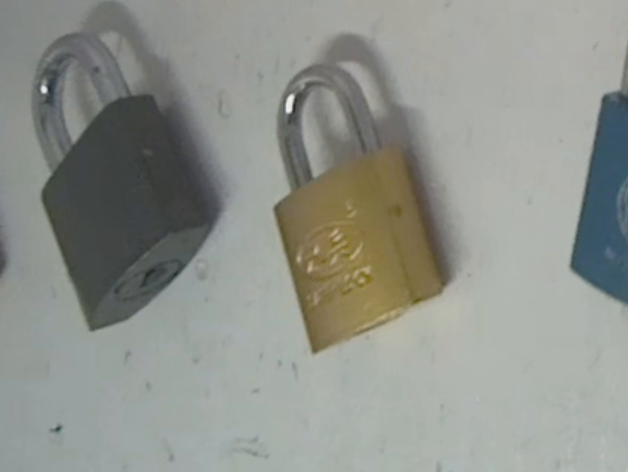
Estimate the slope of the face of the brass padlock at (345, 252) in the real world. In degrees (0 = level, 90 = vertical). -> 8 deg
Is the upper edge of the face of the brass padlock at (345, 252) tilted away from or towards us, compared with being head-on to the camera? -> Towards
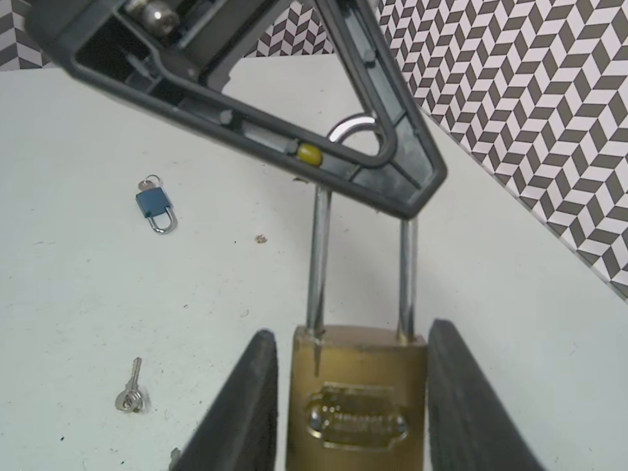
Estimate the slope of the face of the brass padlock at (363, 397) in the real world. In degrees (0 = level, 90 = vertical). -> 45 deg
